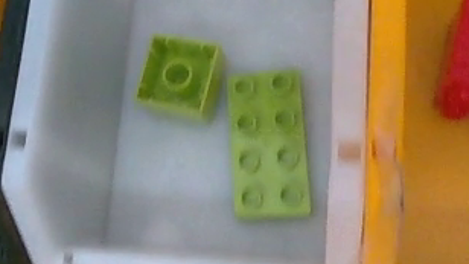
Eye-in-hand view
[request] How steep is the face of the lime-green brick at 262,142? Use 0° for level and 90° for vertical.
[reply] 1 degree
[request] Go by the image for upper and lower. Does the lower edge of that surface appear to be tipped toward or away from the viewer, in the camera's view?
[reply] toward the viewer
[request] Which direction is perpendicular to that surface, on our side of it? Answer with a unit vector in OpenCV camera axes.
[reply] (-0.16, -0.24, -0.96)
